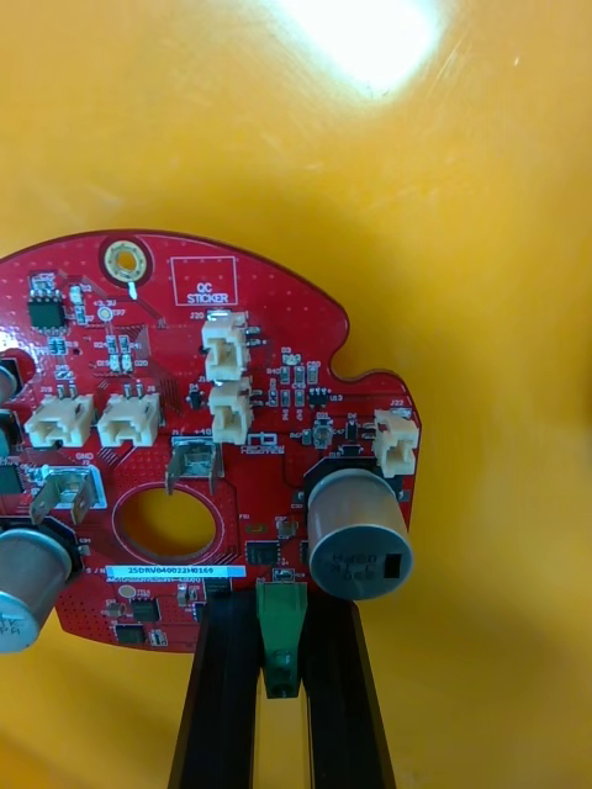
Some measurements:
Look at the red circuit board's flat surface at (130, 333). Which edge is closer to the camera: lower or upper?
the upper edge
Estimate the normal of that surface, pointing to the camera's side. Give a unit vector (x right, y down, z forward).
(0.02, 0.41, -0.91)
